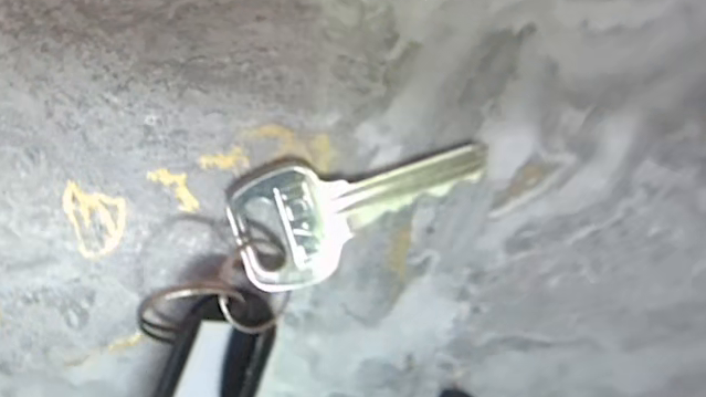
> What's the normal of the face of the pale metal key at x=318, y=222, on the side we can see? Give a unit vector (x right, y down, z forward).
(0.23, 0.40, -0.88)
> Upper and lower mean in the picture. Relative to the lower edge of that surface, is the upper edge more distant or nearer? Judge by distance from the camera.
nearer
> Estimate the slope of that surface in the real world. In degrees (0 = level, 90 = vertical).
1 degree
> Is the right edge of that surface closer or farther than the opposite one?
farther
